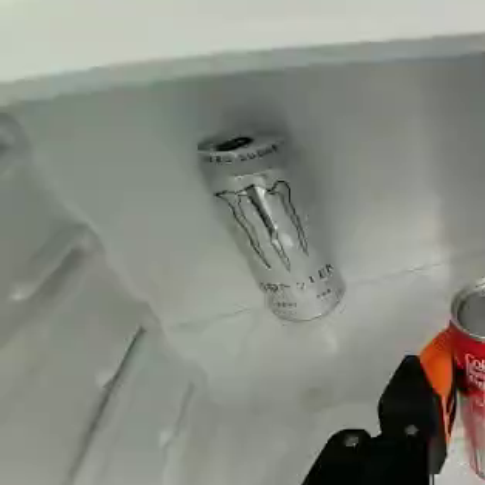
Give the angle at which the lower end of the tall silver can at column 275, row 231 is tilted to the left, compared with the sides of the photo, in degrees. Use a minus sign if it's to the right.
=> -26
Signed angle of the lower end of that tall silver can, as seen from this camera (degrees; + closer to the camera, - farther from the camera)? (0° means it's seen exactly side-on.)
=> -25
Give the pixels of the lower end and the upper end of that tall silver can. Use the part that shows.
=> column 316, row 316 and column 229, row 134
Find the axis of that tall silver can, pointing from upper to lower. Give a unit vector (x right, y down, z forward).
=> [0.37, 0.83, 0.41]
